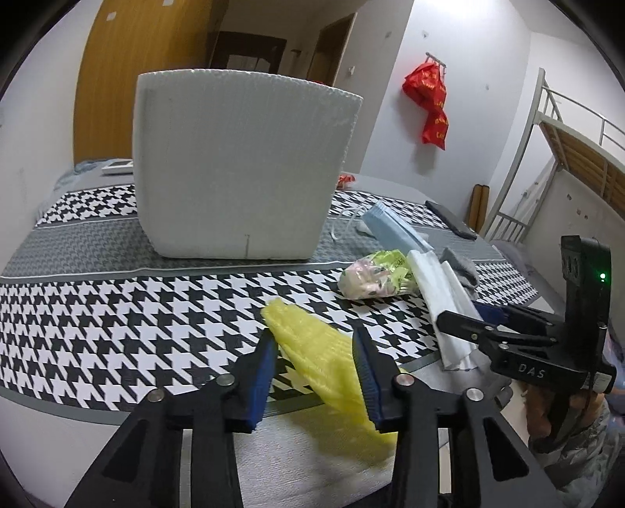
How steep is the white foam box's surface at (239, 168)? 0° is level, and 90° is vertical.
90 degrees.
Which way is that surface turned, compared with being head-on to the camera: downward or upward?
Down.
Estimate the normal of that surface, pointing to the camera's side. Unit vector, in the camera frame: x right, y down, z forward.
(0.27, 0.58, -0.77)
